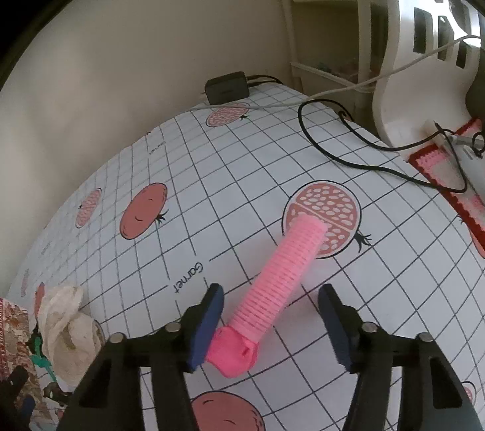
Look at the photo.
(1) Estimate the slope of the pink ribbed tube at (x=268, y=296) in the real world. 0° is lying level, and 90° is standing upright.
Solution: 1°
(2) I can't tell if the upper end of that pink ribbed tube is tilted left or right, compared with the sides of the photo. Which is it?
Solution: Right
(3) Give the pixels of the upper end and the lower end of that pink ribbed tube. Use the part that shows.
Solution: (x=316, y=216) and (x=217, y=372)
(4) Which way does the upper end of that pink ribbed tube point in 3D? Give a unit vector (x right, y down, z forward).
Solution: (0.57, -0.74, 0.35)
